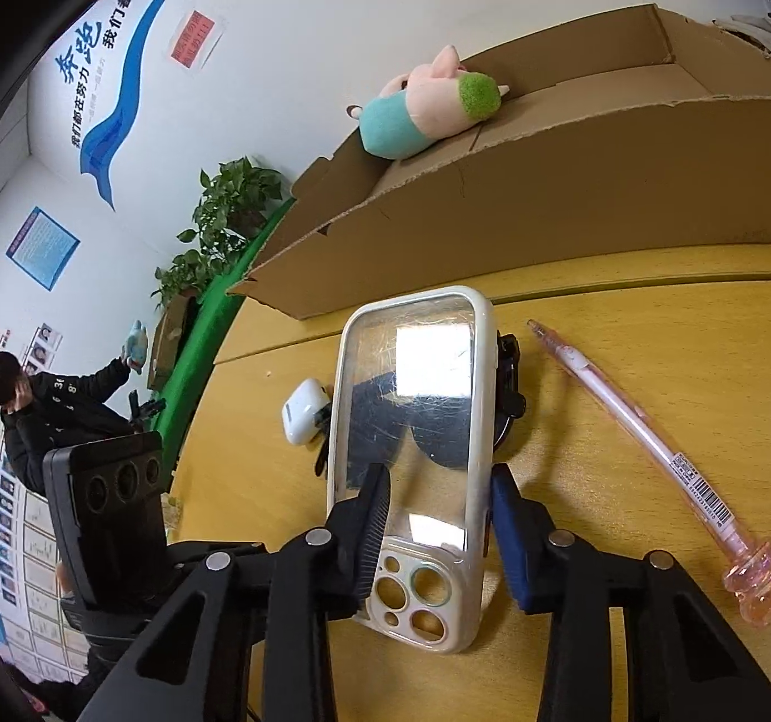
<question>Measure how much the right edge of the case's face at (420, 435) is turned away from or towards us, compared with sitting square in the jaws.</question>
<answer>Towards by 32 degrees.</answer>
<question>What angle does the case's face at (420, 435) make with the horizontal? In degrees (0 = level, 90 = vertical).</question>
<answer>15 degrees.</answer>
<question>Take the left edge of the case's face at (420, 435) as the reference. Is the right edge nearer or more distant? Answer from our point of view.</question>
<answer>Nearer.</answer>
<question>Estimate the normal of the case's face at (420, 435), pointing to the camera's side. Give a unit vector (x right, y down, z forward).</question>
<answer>(-0.64, -0.25, -0.73)</answer>
